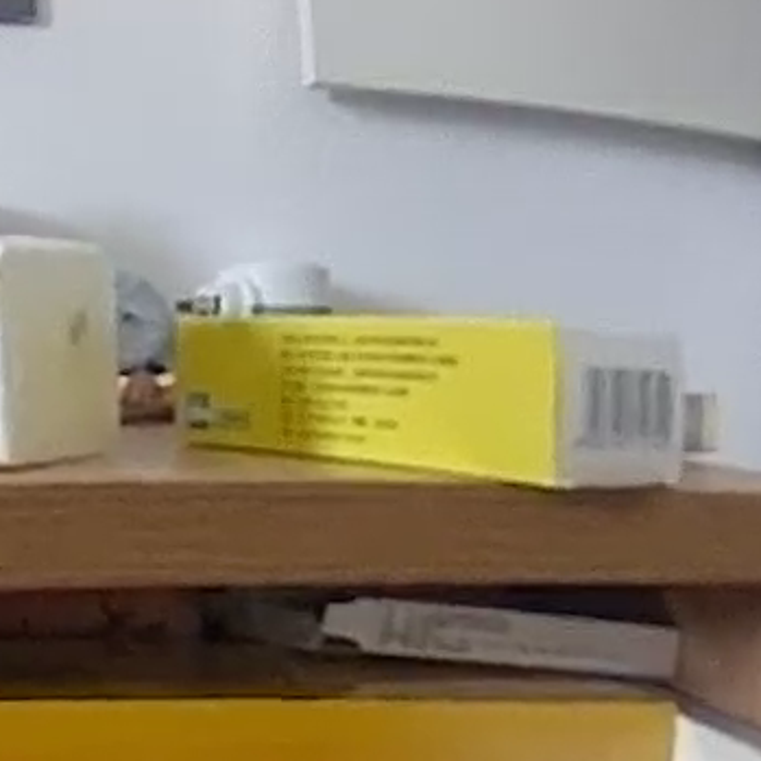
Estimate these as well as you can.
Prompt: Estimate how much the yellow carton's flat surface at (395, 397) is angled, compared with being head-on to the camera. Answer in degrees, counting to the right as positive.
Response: -47

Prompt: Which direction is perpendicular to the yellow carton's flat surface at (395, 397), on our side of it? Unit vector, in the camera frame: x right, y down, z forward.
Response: (-0.74, -0.02, -0.67)

